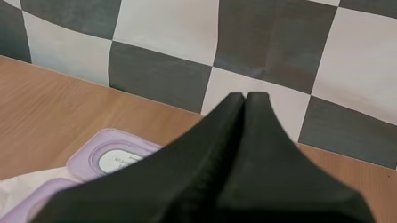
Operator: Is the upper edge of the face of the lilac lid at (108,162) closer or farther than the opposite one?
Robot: Farther
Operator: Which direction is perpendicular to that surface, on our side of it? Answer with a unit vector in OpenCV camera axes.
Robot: (0.23, -0.74, -0.63)
